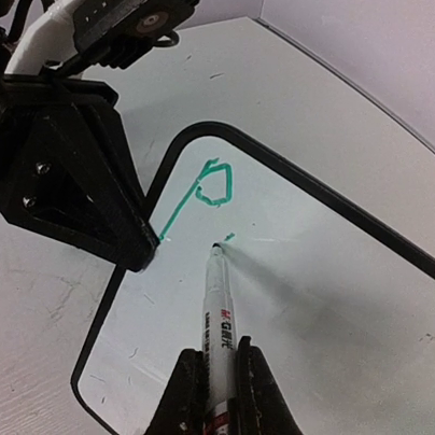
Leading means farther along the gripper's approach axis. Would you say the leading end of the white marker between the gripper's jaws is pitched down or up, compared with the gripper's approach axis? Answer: down
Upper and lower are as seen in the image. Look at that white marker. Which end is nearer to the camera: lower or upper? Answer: the lower end
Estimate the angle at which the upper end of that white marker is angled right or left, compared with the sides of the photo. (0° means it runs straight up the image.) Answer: 2 degrees left
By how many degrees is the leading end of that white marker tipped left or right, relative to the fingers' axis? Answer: 1 degree left
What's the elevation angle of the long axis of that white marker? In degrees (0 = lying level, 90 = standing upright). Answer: 31 degrees
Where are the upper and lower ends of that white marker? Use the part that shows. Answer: (x=216, y=244) and (x=223, y=434)
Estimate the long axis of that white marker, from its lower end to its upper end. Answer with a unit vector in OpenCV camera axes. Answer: (-0.02, -0.40, 0.92)
